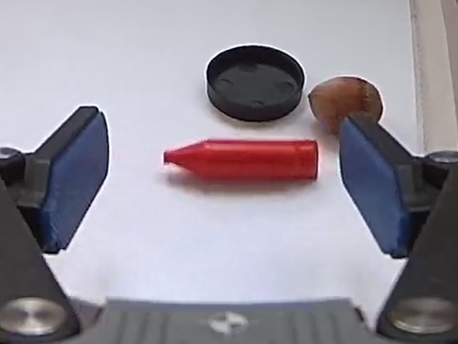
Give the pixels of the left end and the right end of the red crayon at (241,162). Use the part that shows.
(163,158) and (319,163)
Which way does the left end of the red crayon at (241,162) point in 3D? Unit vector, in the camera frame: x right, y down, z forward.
(-1.00, -0.04, -0.03)
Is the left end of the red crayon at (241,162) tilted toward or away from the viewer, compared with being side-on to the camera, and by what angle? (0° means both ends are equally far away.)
3° toward
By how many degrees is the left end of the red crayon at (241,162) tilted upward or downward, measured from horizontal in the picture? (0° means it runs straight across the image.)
2° up
